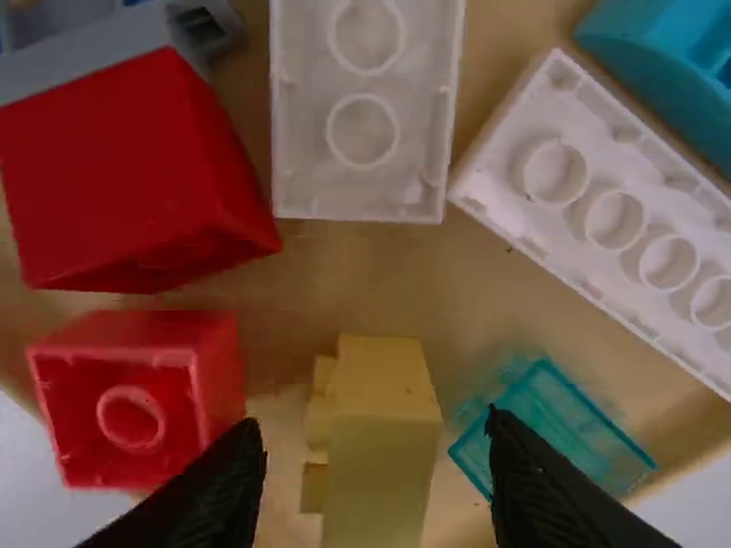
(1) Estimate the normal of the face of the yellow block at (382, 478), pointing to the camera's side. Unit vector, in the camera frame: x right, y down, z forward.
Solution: [0.04, 0.29, -0.96]
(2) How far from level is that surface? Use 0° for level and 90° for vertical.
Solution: 1 degree.
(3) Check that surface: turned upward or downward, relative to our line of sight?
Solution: Downward.
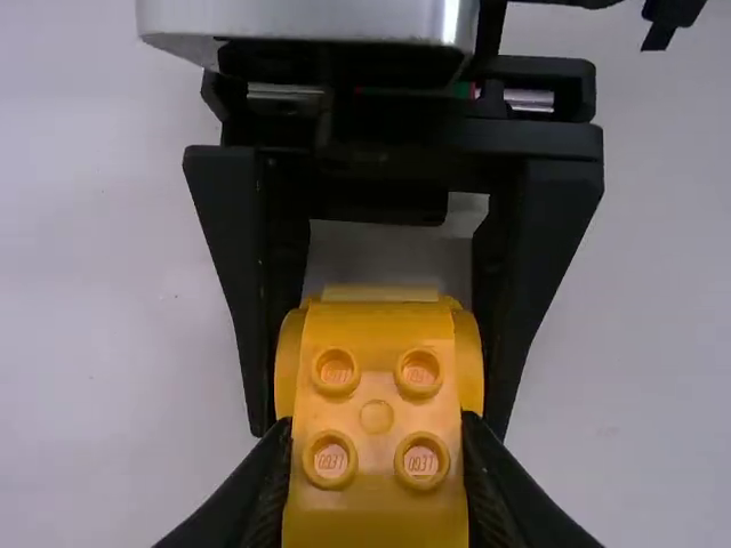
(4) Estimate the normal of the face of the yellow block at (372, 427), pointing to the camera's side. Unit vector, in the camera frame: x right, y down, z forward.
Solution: [-0.03, -0.47, -0.88]
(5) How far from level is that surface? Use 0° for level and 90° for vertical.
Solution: 2 degrees.
